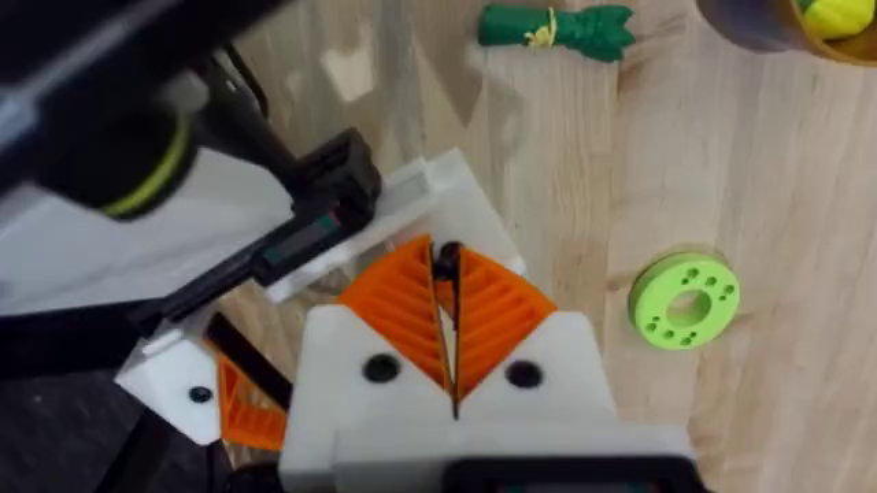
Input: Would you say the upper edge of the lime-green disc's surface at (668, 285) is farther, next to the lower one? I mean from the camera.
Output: No.
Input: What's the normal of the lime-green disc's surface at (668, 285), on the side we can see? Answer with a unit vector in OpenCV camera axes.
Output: (0.05, 0.43, -0.90)
